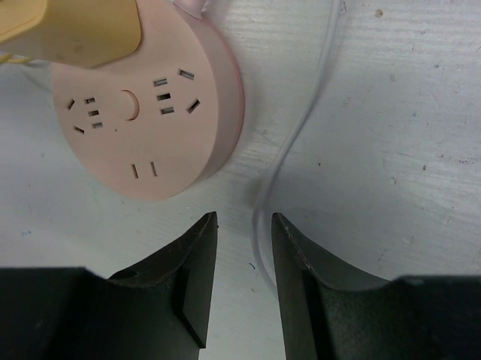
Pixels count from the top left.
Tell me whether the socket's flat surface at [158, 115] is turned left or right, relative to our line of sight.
left
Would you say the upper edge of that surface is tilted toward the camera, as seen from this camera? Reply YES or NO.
YES
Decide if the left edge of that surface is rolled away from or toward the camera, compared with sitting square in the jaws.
away
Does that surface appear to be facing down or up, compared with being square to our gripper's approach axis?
up
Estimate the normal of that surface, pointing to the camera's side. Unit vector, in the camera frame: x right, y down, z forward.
(-0.37, 0.30, -0.88)
